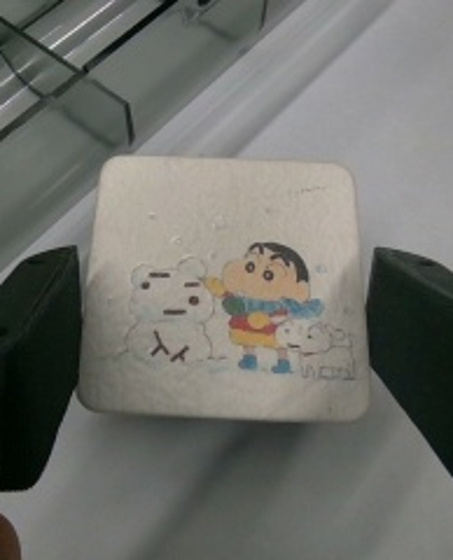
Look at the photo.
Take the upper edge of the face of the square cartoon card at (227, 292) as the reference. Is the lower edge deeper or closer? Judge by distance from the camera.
closer
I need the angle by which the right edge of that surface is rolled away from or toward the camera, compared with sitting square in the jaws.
toward the camera by 1 deg
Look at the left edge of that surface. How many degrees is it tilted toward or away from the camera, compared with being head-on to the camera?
toward the camera by 3 deg
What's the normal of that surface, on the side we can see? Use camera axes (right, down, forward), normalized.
[0.05, -0.36, -0.93]
